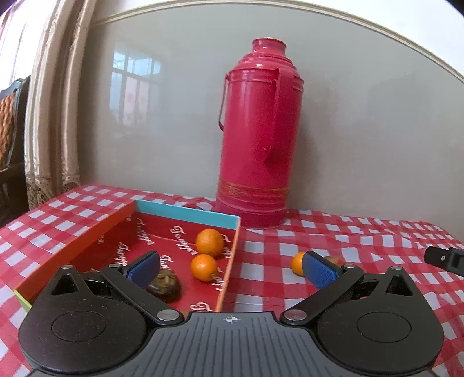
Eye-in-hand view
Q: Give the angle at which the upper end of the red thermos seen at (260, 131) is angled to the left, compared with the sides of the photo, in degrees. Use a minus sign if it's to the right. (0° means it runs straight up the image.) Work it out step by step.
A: Ends: upper (265, 37); lower (251, 227)
Result: -4
